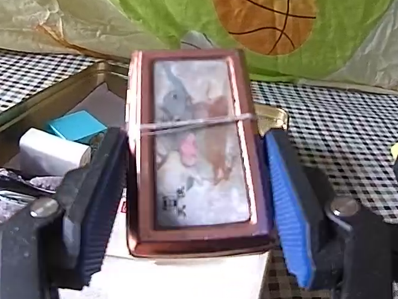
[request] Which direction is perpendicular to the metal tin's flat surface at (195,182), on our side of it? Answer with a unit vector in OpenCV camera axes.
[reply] [0.11, -0.30, -0.95]
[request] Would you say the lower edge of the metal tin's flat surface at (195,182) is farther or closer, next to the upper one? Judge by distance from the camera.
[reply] Closer
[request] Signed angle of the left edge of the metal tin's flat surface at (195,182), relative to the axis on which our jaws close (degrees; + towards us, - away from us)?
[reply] 5
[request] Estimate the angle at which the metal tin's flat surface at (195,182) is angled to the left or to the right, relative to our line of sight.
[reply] To the right by 6°
